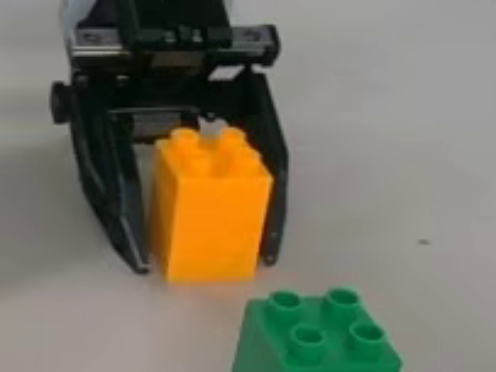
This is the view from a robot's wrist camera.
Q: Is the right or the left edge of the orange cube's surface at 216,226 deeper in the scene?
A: The right edge.
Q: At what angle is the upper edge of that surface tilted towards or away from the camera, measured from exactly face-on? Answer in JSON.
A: {"direction": "towards", "degrees": 28}
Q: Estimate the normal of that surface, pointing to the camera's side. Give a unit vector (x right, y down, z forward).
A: [0.29, 0.42, -0.86]
